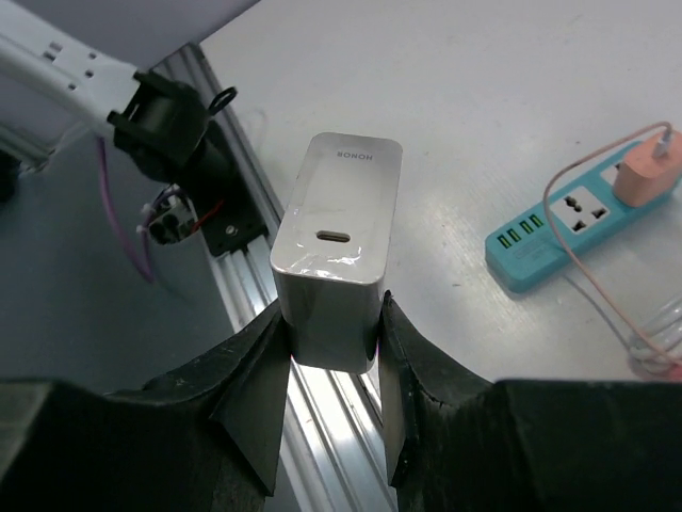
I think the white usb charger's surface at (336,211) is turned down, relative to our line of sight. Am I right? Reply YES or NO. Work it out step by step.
Normal (right, down, forward): x=-0.03, y=-0.57, z=-0.82
Result: NO
